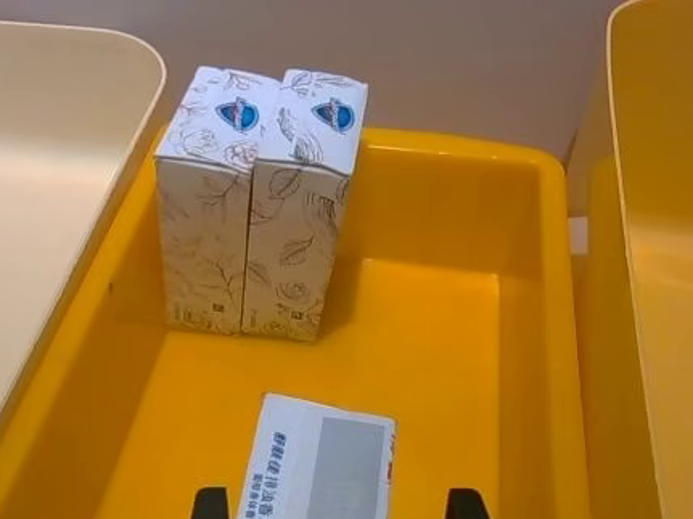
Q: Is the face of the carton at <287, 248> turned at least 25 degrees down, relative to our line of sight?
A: Yep.
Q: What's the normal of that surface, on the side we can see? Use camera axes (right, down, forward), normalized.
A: (-0.09, 0.68, -0.73)
